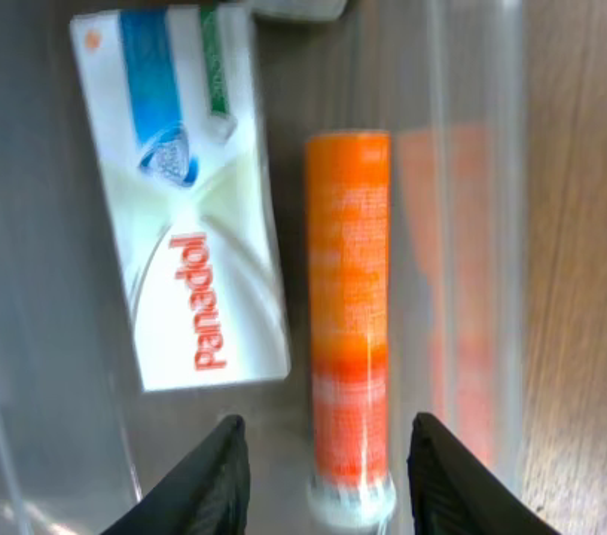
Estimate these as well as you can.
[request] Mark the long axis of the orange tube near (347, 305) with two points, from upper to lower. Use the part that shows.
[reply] (344, 131) and (351, 488)
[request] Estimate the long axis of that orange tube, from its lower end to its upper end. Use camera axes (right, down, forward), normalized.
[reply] x=-0.04, y=-0.98, z=-0.21
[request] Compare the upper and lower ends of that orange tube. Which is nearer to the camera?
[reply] the upper end
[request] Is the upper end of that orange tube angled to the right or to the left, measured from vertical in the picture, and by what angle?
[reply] 1° to the left
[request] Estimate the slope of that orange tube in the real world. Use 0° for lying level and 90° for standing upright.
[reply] 1°
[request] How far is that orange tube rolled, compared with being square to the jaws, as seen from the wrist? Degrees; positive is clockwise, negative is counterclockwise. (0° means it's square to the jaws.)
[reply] -2
